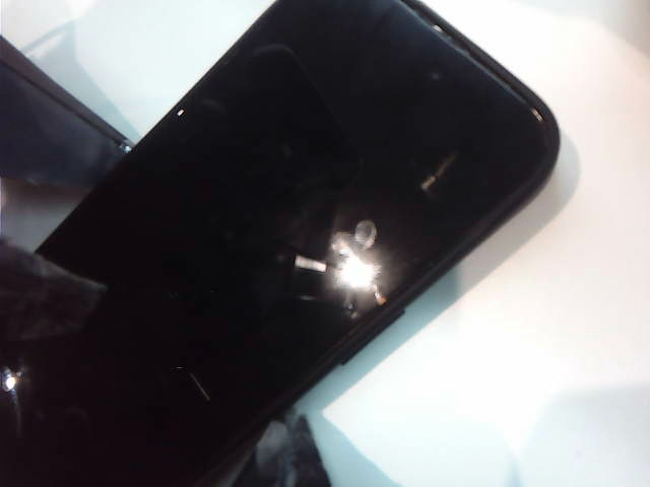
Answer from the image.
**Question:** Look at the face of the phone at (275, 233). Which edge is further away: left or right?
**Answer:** left

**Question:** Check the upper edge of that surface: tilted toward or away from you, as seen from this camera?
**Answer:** away

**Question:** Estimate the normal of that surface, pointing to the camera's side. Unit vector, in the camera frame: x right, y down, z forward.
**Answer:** x=-0.34, y=-0.16, z=-0.93

